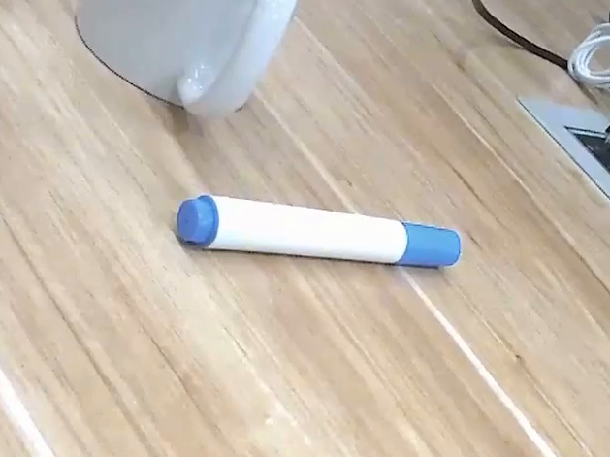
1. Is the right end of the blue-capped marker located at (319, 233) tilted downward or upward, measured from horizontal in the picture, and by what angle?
7 deg down
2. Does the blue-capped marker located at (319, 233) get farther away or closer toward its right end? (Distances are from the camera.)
farther away
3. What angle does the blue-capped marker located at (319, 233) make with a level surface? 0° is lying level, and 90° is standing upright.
0 deg
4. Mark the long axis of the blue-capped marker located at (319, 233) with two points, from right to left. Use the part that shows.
(460, 250) and (176, 217)
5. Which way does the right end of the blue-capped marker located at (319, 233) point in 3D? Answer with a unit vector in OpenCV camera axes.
x=0.77, y=0.08, z=0.63
